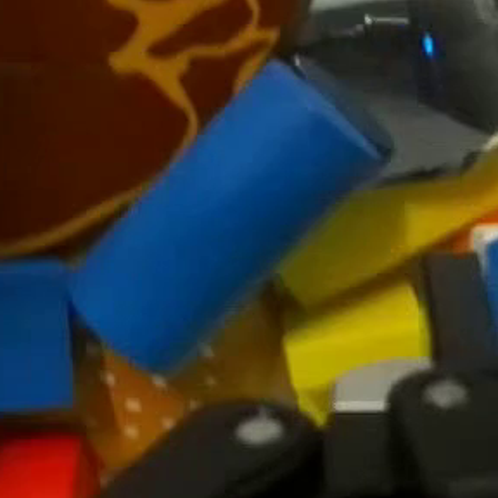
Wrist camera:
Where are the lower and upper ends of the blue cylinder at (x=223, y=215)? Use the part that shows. (x=106, y=344) and (x=338, y=89)
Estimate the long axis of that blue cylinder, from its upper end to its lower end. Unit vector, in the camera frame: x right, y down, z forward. [-0.66, 0.73, 0.17]
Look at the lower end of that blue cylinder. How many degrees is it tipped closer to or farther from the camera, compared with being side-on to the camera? Farther by 10 deg
